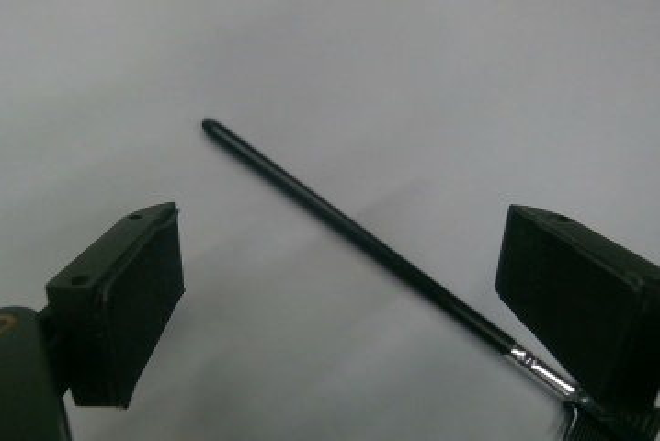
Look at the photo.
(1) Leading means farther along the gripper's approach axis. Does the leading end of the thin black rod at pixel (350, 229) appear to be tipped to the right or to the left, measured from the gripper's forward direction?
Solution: left
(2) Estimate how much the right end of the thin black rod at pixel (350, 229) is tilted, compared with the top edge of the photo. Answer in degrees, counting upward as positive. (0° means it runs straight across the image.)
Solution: -36
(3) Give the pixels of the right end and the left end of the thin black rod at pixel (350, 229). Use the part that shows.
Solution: (512, 348) and (203, 121)
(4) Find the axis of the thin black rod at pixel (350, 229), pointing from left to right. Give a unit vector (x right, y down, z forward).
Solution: x=0.80, y=0.59, z=-0.03
